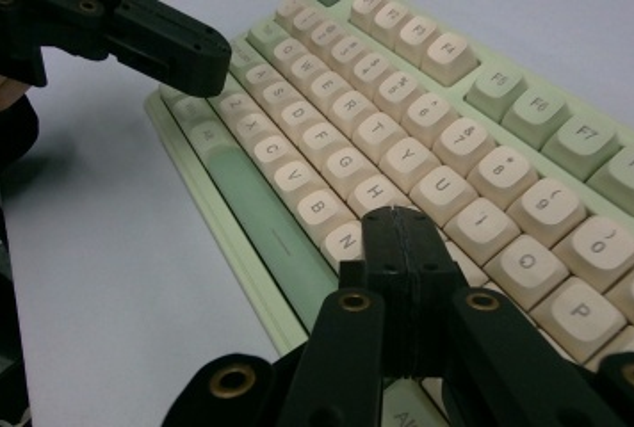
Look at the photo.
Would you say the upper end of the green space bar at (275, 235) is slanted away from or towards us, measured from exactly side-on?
away

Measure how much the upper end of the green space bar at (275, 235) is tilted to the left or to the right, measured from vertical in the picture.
35° left

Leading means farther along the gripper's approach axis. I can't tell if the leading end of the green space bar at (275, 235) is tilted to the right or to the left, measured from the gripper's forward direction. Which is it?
left

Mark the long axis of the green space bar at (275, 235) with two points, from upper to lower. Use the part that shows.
(219, 152) and (330, 314)

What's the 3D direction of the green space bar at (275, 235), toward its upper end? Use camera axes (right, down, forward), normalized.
(-0.51, -0.64, 0.57)

